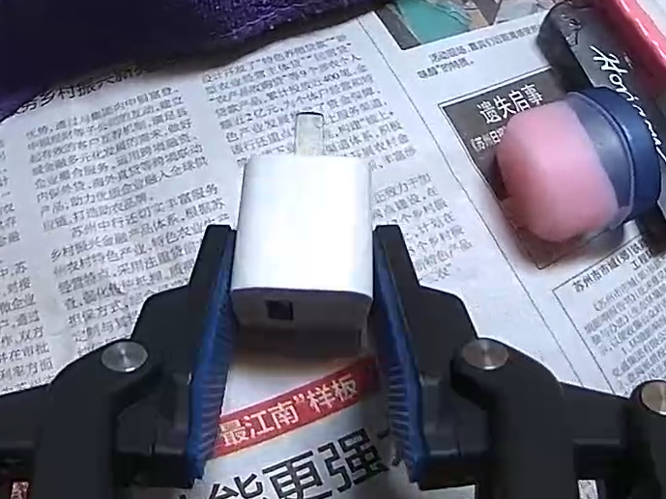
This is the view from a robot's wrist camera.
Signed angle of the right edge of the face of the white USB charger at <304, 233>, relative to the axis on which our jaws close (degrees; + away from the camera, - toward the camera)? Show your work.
Normal (right, down, forward): [0.02, -0.41, -0.91]
Line between the fingertips: [1.00, 0.00, 0.07]
Result: -2

